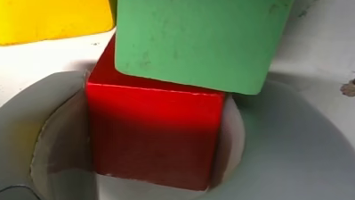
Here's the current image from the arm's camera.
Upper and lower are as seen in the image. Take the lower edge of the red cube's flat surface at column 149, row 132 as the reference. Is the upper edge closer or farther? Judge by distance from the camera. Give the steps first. Normal (right, down, forward): [-0.10, 0.52, -0.85]
Result: Closer
